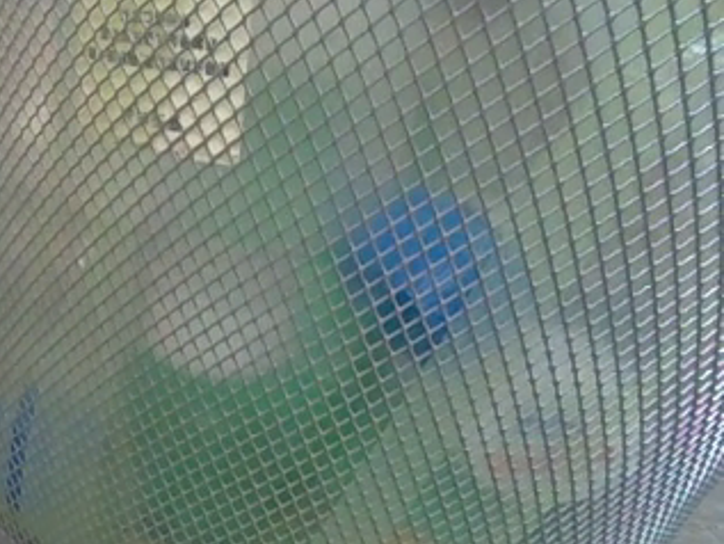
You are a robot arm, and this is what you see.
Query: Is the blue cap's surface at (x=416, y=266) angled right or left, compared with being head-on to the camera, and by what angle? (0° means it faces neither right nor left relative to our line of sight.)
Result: right by 7 degrees
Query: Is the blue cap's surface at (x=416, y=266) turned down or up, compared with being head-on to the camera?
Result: down
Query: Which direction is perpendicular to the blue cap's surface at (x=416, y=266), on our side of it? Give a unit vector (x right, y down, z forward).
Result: (0.07, 0.52, -0.85)
